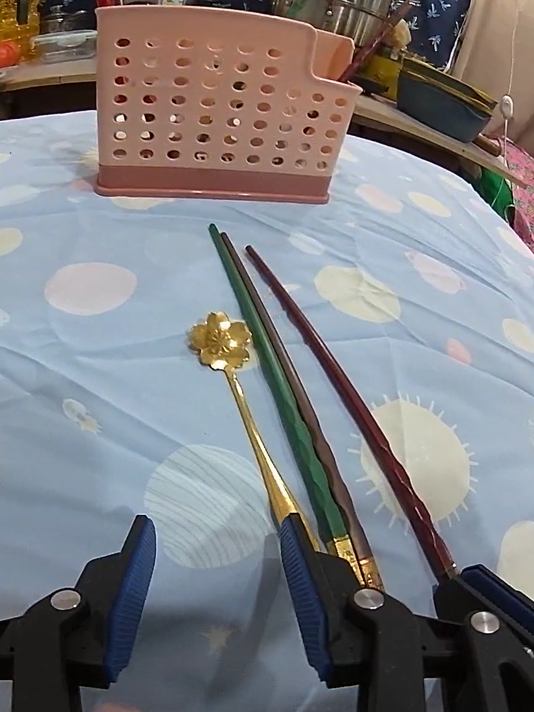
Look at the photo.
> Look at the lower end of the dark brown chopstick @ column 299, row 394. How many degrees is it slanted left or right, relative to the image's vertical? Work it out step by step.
Ends: lower column 365, row 560; upper column 222, row 232
Result: Right by 24°.
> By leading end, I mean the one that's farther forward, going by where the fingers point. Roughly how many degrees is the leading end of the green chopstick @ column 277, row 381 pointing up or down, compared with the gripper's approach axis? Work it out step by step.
Ends: upper column 210, row 224; lower column 335, row 541
Axis, lower to upper (right, down, forward): [-0.30, -0.75, 0.59]
Fingers: [-0.14, -0.11, 0.98]
Result: Up by 44°.
